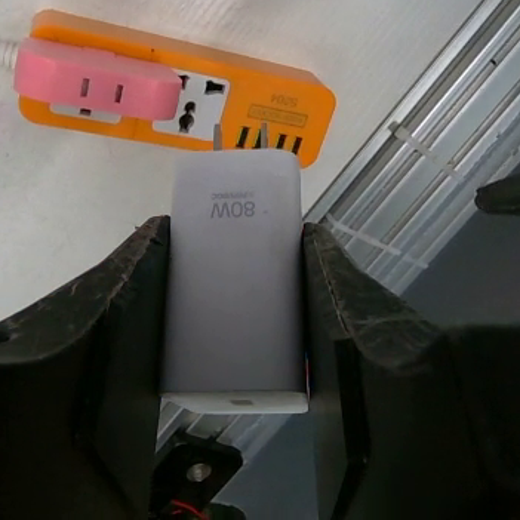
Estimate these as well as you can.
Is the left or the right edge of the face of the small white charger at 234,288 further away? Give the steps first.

Normal (right, down, forward): x=-0.10, y=-0.28, z=-0.95
Result: Left.

